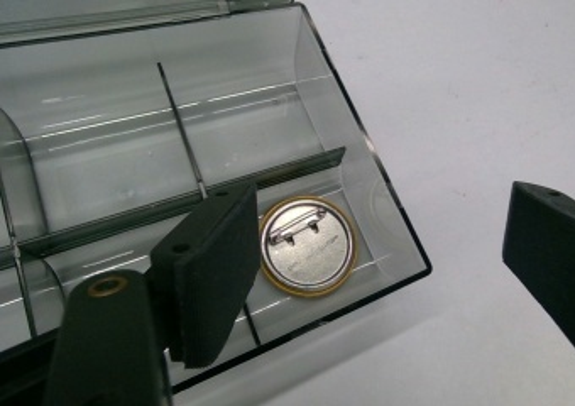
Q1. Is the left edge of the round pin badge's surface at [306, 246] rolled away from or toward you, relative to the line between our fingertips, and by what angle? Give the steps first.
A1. Normal (right, down, forward): [0.08, -0.35, -0.93]
Line between the fingertips: [0.98, 0.01, -0.19]
Result: 15 degrees toward

